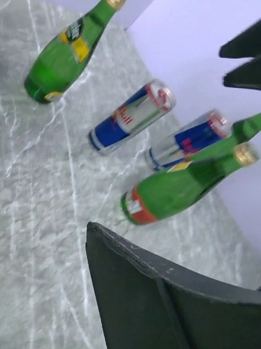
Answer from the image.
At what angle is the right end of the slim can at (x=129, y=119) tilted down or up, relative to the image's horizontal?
38 deg up

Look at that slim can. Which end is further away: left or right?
the left end

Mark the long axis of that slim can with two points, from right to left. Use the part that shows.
(x=168, y=88) and (x=93, y=147)

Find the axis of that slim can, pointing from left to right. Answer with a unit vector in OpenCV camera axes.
[0.73, -0.47, -0.49]

